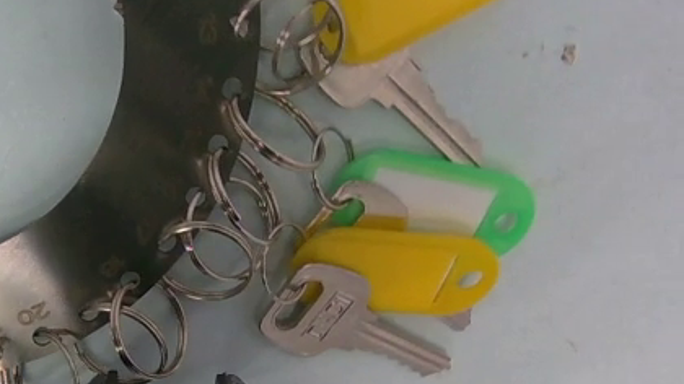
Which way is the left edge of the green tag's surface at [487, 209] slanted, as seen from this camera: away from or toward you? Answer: Toward.
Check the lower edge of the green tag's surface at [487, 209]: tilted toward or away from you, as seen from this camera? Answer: Away.
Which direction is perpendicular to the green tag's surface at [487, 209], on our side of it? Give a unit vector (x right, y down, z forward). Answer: [0.23, 0.20, -0.95]
